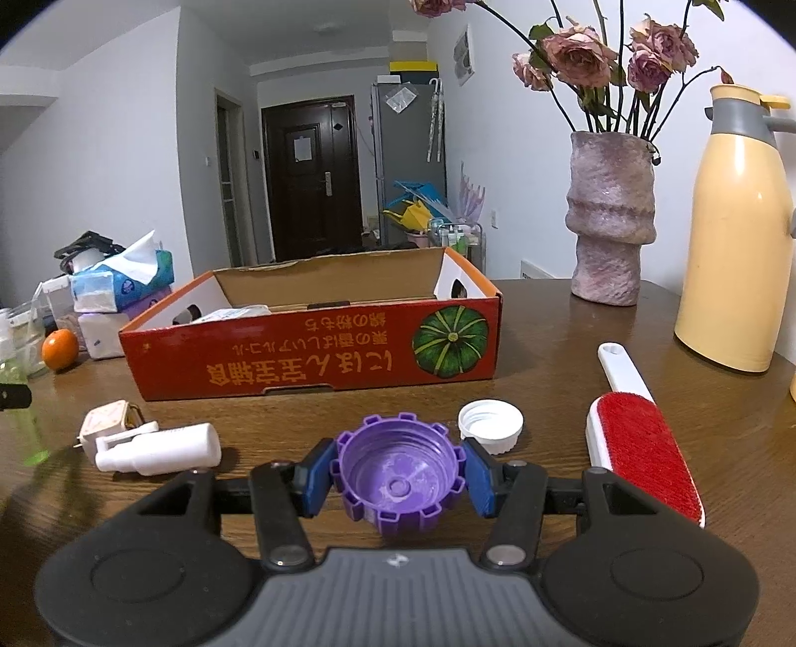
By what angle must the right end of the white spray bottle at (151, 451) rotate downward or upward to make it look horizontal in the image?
Turn it downward by 5°.
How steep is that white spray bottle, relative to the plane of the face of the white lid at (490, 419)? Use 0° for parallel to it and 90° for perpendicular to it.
1°.
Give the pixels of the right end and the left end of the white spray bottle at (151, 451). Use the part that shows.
(220, 445) and (83, 456)
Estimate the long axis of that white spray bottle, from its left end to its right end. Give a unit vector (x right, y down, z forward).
(0.98, -0.14, 0.12)
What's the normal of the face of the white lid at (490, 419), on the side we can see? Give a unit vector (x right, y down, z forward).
(-0.07, -0.93, -0.35)
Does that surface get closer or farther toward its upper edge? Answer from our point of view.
Farther.
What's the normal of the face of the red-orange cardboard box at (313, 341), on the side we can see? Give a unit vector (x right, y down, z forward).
(0.06, 0.40, -0.92)
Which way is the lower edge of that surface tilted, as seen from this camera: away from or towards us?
Away from us.
